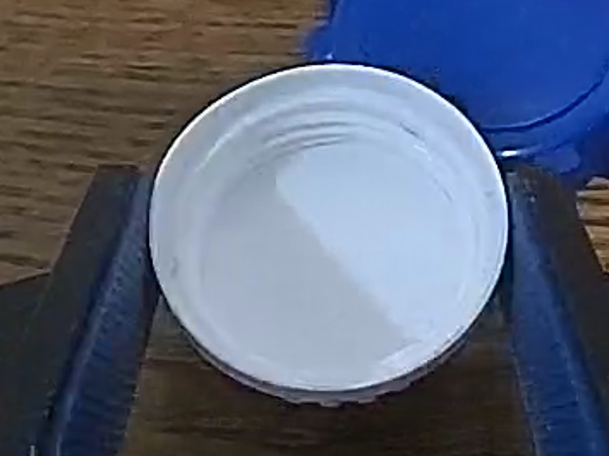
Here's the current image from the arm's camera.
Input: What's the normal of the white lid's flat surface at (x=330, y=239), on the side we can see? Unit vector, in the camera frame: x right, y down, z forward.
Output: x=-0.04, y=-0.42, z=-0.91
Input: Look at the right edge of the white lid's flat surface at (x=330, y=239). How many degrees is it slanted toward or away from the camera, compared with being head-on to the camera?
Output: 1° toward
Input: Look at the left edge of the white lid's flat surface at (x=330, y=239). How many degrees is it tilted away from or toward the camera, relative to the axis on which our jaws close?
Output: 2° away
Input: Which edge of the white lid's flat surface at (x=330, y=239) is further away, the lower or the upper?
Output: Upper
